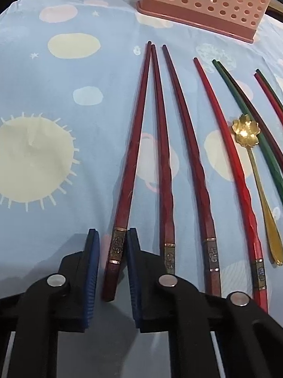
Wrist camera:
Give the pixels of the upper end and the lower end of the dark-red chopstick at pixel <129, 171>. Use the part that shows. <149, 41> and <106, 301>
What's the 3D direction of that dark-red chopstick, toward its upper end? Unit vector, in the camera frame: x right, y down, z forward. x=0.12, y=-0.89, z=0.44
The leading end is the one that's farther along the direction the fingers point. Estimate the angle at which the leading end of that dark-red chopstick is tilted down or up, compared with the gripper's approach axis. 46 deg up
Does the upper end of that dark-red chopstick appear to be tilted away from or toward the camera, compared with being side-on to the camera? Away from the camera
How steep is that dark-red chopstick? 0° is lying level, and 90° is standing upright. 1 deg
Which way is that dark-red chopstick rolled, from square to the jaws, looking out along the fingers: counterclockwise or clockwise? Clockwise
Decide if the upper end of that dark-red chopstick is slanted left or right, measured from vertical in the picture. Right
